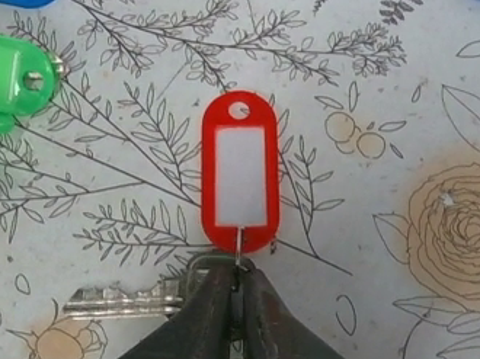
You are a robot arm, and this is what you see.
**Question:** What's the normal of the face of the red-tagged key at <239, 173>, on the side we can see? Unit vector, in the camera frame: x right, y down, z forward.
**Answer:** (-0.02, -0.30, -0.95)

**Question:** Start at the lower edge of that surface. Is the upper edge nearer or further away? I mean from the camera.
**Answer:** further away

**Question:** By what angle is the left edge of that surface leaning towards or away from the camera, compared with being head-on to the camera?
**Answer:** away by 1 deg

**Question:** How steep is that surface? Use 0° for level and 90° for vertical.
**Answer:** 0 deg

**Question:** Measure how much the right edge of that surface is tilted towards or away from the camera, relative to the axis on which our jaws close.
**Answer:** towards by 1 deg

